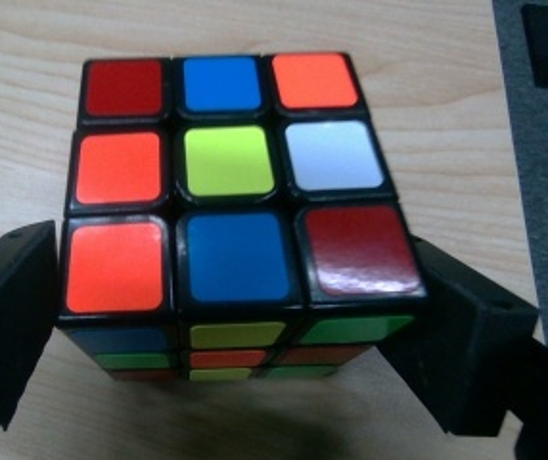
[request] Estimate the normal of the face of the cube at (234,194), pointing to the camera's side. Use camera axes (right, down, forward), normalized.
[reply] [0.19, -0.44, -0.88]
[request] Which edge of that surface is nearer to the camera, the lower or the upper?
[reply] the lower edge
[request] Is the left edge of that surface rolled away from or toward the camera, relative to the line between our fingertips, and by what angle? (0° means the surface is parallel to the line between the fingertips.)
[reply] 3° away from the camera
